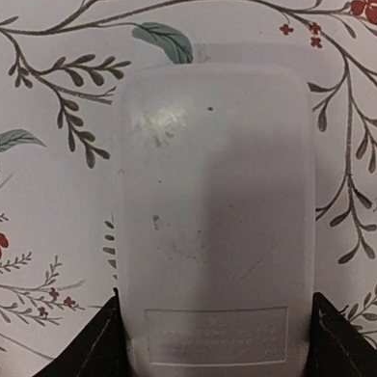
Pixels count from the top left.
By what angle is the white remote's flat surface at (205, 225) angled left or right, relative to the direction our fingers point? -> 1 deg left
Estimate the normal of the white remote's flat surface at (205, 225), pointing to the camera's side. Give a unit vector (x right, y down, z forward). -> x=-0.10, y=0.04, z=-0.99
